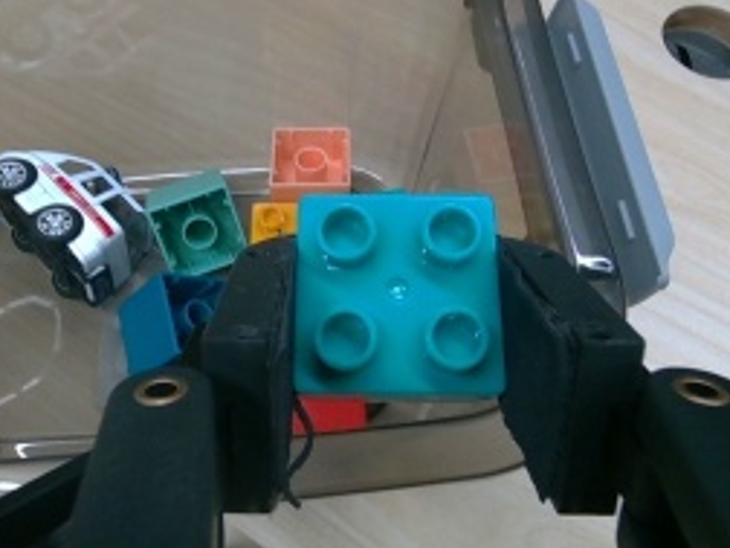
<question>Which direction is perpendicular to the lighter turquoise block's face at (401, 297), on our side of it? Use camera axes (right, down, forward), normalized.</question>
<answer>[-0.03, -0.32, -0.95]</answer>
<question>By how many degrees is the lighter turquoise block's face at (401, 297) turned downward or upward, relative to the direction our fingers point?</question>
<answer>up by 39°</answer>
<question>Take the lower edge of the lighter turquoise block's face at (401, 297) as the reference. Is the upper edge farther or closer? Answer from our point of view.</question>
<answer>farther</answer>
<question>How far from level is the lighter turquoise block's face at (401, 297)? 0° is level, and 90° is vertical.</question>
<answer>6°</answer>
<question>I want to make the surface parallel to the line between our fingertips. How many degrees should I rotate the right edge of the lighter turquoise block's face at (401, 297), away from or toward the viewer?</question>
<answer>turn it away from the viewer by 4°</answer>
